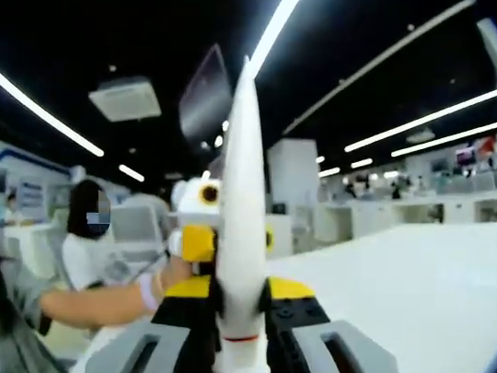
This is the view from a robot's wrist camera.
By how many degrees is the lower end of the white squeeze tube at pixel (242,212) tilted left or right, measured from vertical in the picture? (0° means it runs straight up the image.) left by 1°
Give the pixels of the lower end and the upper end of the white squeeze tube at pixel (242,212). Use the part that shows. (238,365) and (245,57)
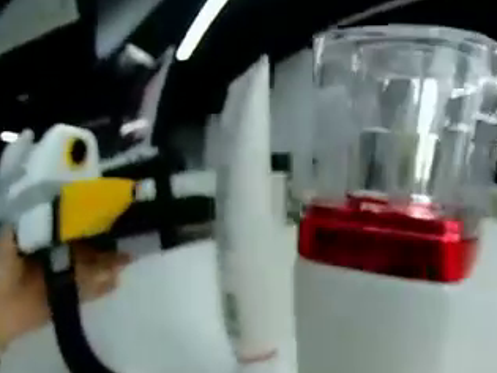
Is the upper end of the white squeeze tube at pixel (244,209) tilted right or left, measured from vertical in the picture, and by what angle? right by 1°
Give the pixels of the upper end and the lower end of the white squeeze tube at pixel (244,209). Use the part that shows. (257,57) and (252,364)
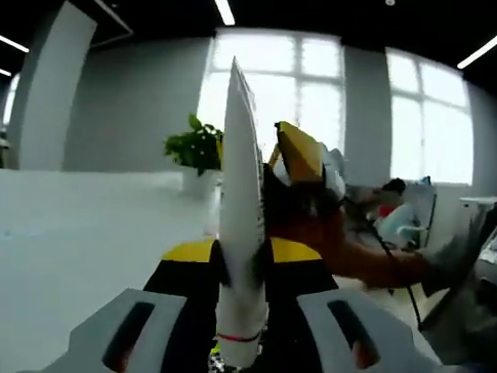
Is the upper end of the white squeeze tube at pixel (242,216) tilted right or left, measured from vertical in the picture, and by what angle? left by 1°
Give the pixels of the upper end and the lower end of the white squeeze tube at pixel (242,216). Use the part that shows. (238,59) and (244,367)
